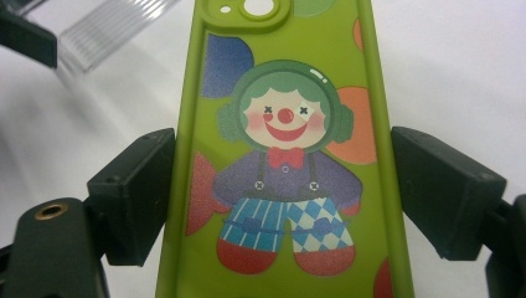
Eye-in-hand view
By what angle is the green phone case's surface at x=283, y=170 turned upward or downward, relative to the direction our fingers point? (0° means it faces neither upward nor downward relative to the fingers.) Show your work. Normal (right, down, forward): [-0.05, -0.32, -0.95]
Fingers: [-0.01, -0.31, 0.95]
Result: Up by 37°.
